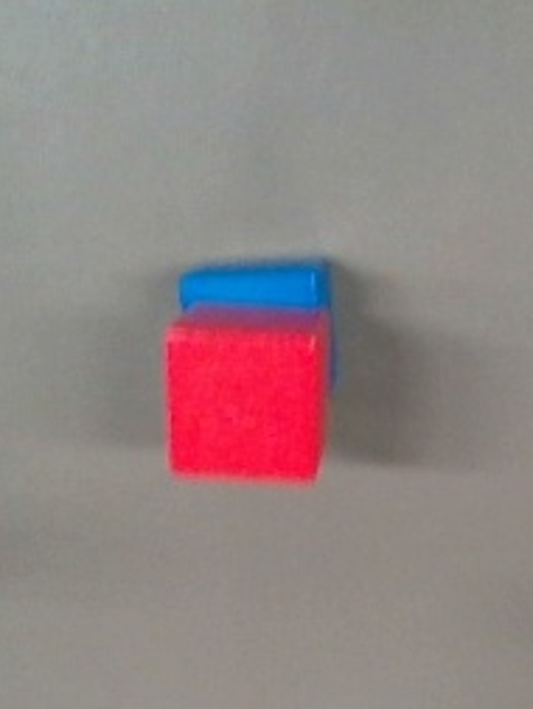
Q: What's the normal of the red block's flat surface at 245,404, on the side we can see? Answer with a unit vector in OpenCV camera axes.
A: x=-0.16, y=0.19, z=-0.97
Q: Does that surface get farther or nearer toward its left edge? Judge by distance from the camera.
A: Farther.
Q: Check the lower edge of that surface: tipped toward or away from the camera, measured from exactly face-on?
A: Away from the camera.
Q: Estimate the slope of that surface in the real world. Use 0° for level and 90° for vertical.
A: 0°.
